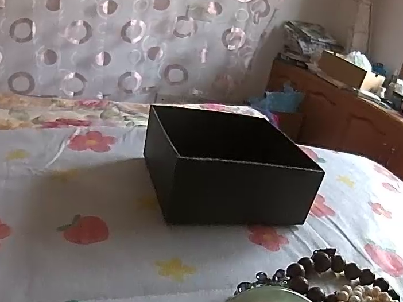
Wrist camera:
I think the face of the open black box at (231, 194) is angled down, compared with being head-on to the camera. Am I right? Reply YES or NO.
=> YES
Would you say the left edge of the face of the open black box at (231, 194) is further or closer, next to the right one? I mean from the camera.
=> Closer
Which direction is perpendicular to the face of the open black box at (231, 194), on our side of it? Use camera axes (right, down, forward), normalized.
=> [0.27, 0.43, -0.86]
